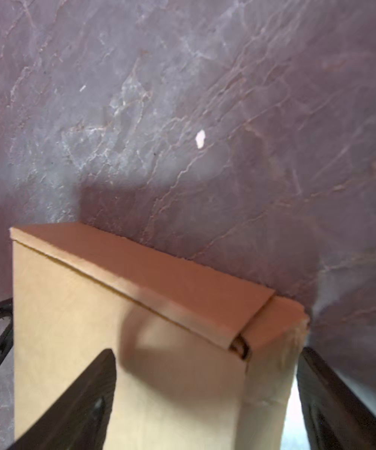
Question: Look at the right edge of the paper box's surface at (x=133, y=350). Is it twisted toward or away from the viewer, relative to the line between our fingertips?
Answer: Toward.

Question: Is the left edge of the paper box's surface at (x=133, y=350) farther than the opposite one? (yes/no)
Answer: Yes.

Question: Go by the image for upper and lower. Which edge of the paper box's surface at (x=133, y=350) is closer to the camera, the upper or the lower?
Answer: Upper.

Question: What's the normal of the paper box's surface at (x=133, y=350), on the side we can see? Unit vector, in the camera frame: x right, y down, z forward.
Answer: (-0.57, 0.09, -0.82)

